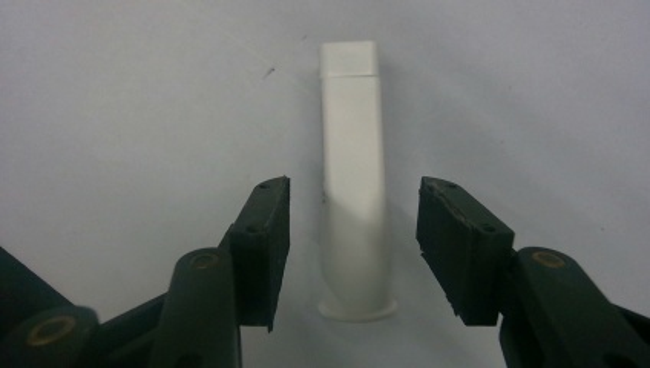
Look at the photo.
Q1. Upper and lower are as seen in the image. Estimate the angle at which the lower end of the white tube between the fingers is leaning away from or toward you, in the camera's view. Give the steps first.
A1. Ends: lower 358,321; upper 351,42
Axis, upper to lower (right, down, forward): [0.02, 1.00, -0.09]
Result: Toward by 6°

